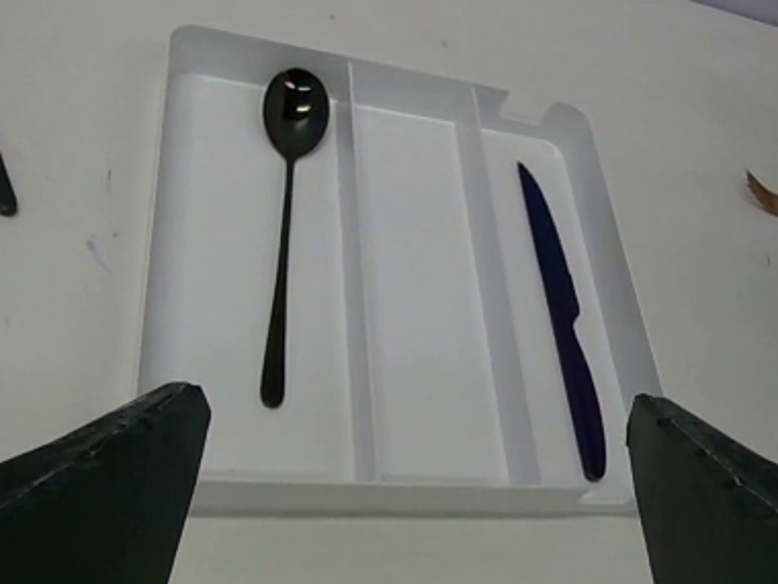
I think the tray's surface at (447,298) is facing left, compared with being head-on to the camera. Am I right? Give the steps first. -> Normal (right, down, forward): (0.30, -0.52, -0.80)
Result: no
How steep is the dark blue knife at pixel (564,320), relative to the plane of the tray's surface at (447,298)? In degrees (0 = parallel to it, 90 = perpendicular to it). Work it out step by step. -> Ends: upper (528,162); lower (600,479)
Axis, lower to upper (right, down, forward): (-0.09, -0.84, 0.53)
Other normal: (0.30, -0.52, -0.80)
Result: 1 degree
